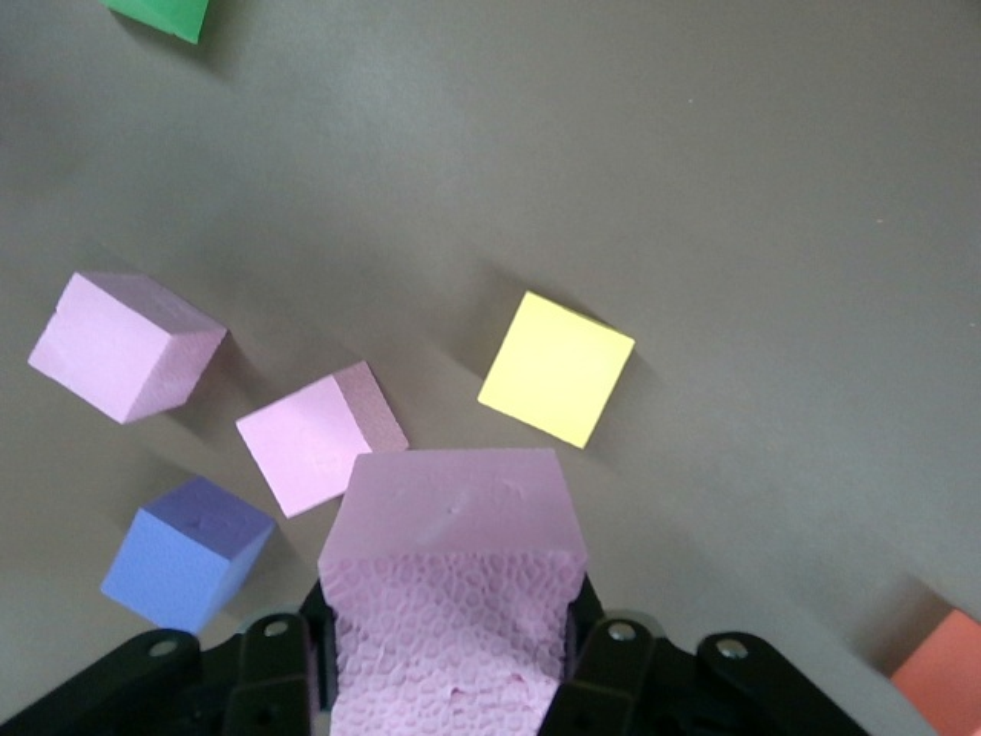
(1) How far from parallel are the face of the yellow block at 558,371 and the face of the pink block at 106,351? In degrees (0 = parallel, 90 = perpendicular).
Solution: 2°
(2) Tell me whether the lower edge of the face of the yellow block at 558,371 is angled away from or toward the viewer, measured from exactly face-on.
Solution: away
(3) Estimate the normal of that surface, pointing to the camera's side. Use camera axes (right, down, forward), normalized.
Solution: [-0.08, 0.15, -0.99]
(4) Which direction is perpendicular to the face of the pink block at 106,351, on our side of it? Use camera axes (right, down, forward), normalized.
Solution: [-0.07, 0.12, -0.99]
